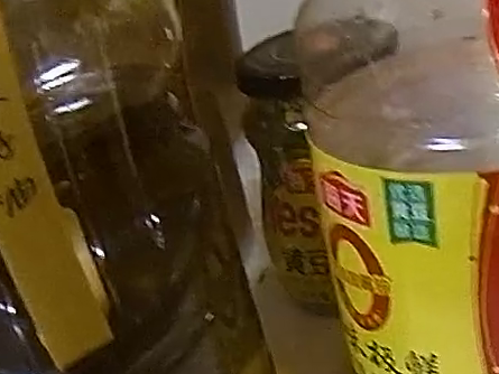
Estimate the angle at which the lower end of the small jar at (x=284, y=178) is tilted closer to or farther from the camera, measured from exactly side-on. farther from the camera by 23 degrees
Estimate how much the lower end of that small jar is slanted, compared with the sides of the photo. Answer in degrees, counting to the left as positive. -9
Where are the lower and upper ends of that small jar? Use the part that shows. (x=312, y=321) and (x=265, y=36)
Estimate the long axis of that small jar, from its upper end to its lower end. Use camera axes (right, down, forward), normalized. (0.23, 0.90, 0.37)
